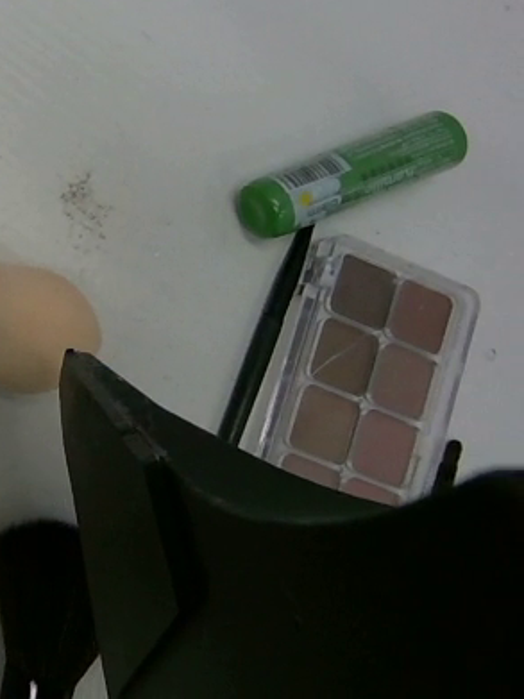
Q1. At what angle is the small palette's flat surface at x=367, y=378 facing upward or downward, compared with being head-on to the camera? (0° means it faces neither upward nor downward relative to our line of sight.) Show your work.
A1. Normal (right, down, forward): x=0.52, y=0.02, z=-0.85
Result: 3° down

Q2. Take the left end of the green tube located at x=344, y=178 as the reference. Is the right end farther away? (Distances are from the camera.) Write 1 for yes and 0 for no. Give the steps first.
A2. Ends: right x=463, y=128; left x=241, y=221
Axis, left to right (right, down, forward): x=0.79, y=-0.40, z=0.47
Result: 1

